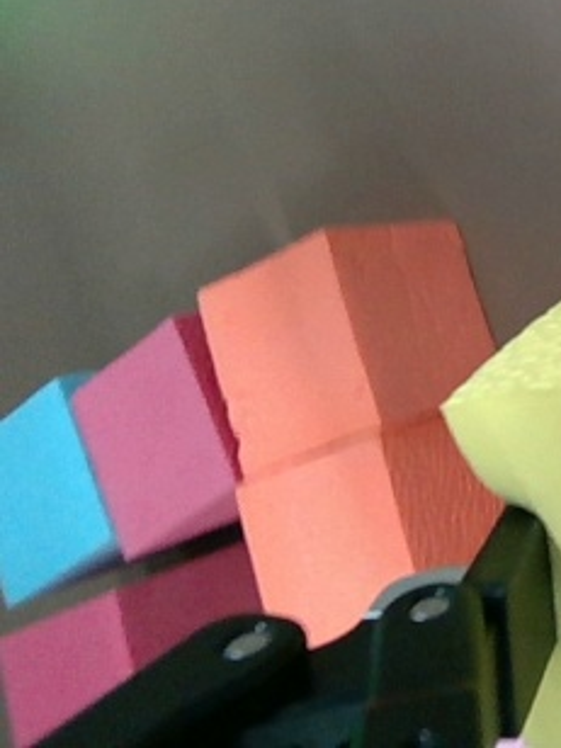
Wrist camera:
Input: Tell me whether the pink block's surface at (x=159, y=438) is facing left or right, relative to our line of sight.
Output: left
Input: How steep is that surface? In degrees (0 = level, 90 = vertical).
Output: 1°
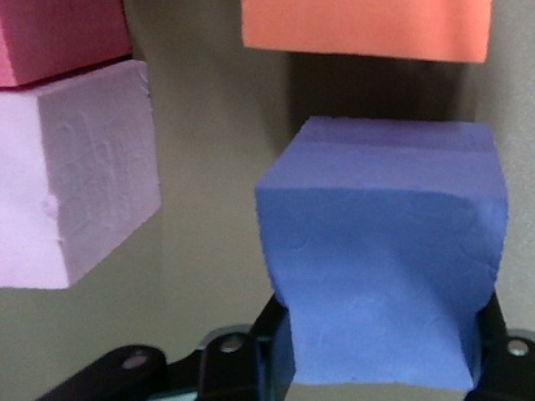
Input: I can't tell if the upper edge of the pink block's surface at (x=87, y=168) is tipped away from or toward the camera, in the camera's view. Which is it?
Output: toward
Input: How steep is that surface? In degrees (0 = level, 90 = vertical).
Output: 88°
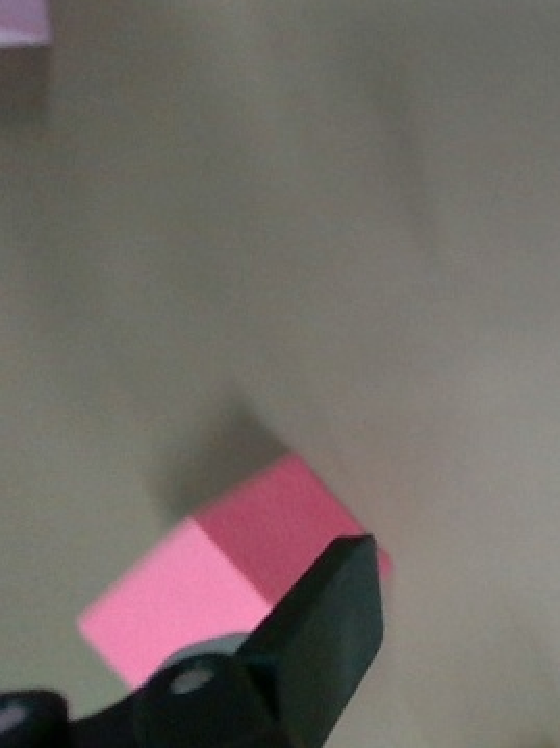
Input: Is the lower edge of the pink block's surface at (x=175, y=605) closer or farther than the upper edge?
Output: farther
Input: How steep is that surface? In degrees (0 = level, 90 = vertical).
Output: 4°
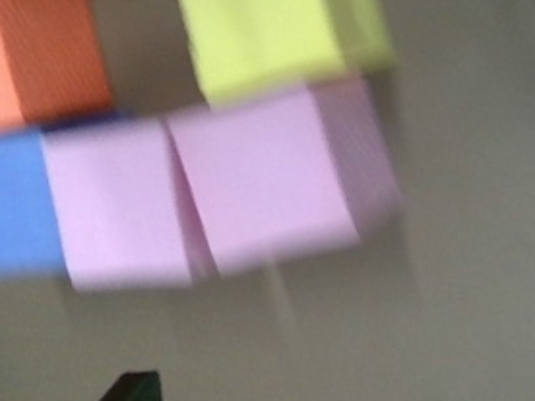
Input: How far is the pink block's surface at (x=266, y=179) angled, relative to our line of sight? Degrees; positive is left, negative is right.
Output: 28
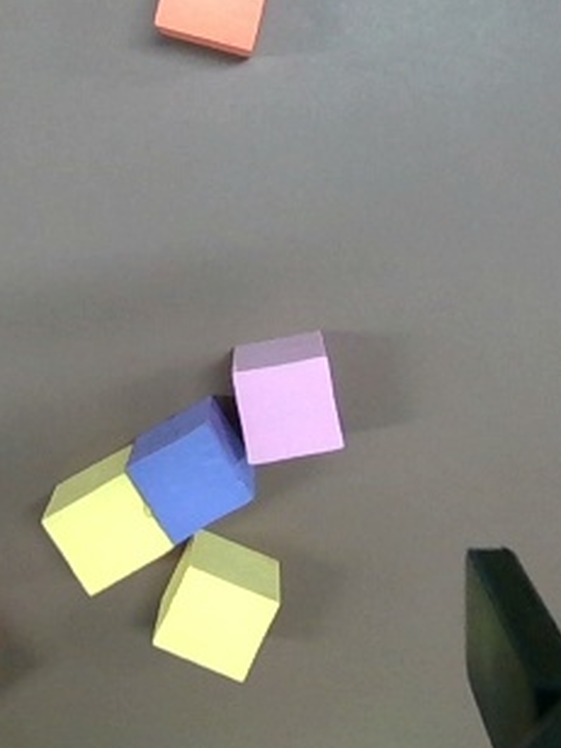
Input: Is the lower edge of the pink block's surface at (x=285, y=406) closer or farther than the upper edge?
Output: farther
